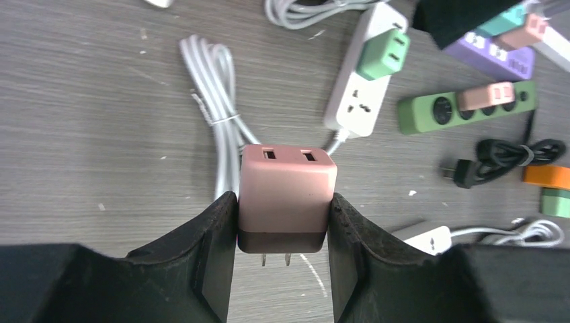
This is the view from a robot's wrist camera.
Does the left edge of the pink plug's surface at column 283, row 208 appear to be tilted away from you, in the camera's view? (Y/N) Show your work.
Normal (right, down, forward): (0.13, 0.34, -0.93)
Result: N
